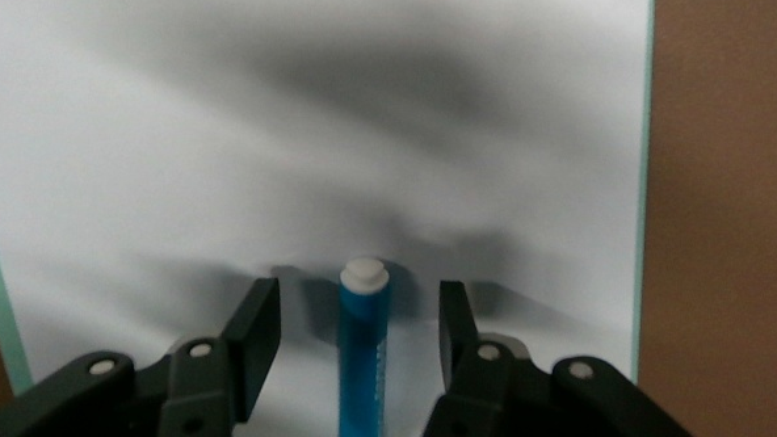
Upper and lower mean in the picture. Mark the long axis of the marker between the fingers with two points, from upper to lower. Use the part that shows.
(366, 257) and (358, 436)
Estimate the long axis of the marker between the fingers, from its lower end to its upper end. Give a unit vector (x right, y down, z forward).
[0.05, -0.91, -0.42]
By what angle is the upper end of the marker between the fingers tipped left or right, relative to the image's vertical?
Right by 3°.
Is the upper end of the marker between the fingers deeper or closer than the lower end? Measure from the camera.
Closer.
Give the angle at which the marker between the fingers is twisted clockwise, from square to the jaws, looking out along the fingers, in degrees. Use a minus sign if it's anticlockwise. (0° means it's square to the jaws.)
4
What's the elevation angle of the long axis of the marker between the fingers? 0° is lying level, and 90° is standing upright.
0°.
